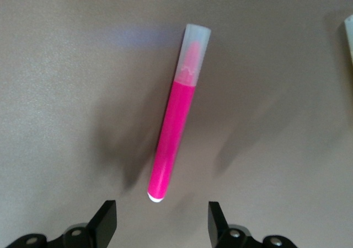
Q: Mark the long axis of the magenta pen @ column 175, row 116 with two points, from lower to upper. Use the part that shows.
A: column 154, row 202 and column 198, row 25
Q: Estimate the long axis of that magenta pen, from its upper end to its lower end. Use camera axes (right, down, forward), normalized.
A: [-0.24, 0.93, 0.28]
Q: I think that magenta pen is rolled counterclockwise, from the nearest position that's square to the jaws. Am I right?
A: No.
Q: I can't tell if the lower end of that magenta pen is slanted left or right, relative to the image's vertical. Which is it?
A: Left.
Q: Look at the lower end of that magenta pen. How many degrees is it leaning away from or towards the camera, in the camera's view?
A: Away from the camera by 17 deg.
